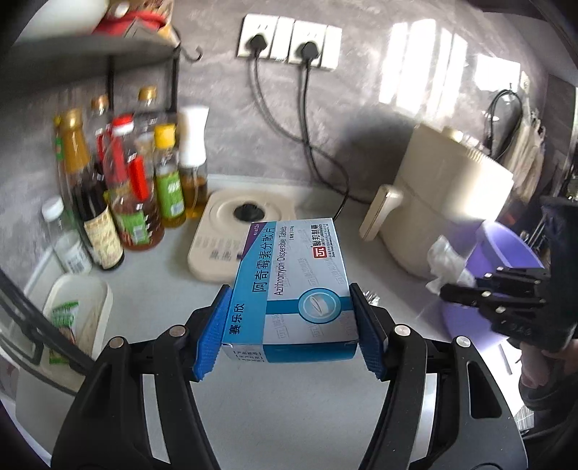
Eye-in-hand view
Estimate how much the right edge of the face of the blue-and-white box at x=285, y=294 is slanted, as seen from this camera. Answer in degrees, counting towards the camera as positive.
6
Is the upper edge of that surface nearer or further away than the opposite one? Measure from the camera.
further away
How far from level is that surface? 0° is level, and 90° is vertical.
13 degrees
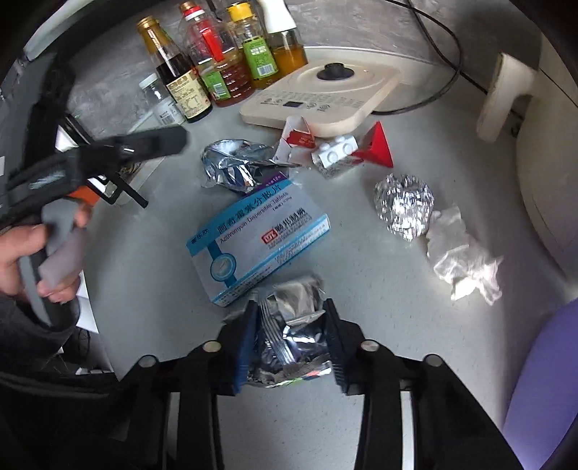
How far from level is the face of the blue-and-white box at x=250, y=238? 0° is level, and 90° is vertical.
1 degree
